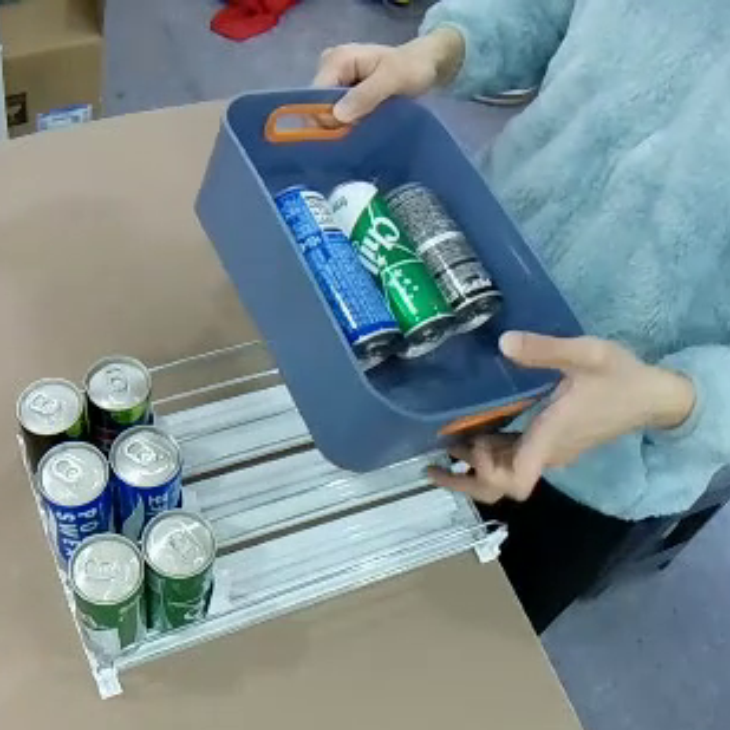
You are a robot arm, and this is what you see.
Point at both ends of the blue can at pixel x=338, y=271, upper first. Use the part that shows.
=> x=288, y=188 and x=388, y=356
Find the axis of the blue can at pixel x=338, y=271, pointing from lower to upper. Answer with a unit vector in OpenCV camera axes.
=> x=-0.47, y=-0.83, z=0.30
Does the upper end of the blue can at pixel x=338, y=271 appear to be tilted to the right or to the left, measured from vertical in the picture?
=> left
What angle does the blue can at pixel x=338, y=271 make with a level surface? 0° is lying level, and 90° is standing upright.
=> 8°
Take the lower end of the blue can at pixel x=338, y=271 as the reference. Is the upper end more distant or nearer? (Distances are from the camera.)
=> more distant
